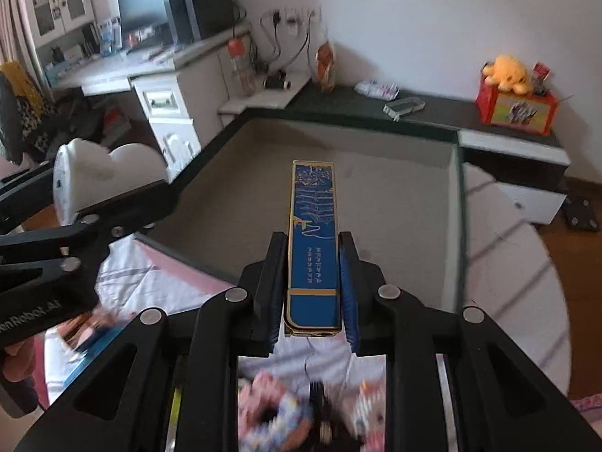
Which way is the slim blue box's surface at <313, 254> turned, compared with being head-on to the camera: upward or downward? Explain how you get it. Normal (right, down, forward): (0.03, -0.54, -0.84)
Result: up
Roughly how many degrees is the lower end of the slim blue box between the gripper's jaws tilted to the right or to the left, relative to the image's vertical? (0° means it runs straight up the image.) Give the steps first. Ends: lower <311, 335>; upper <316, 161>
Result: 2 degrees left
